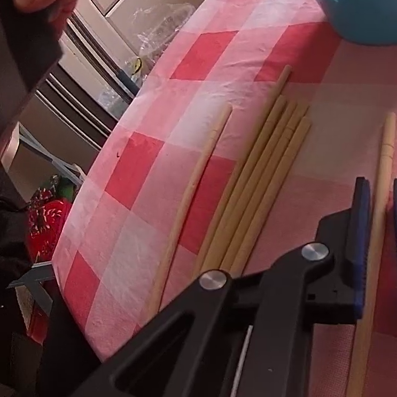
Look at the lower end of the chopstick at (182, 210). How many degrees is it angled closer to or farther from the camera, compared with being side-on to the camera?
9 degrees closer
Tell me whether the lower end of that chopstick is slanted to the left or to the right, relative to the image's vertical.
left
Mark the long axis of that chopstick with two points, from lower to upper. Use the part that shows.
(150, 319) and (228, 104)
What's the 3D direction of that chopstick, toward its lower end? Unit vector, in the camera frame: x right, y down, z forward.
x=-0.38, y=0.90, z=-0.20
